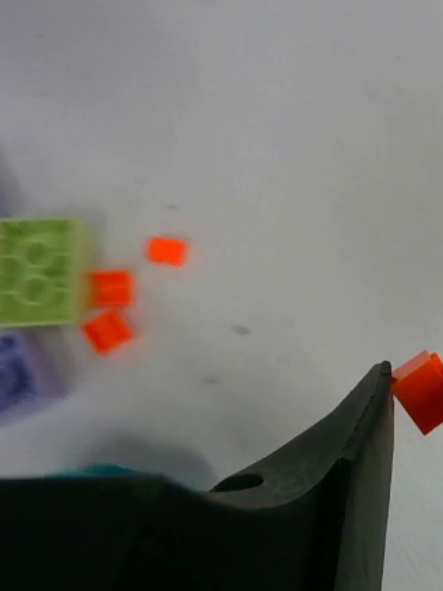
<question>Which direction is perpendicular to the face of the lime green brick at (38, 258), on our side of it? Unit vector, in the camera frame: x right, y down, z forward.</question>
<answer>x=0.04, y=-0.29, z=-0.96</answer>
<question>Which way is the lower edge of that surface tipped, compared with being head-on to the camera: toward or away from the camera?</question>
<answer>Toward.</answer>
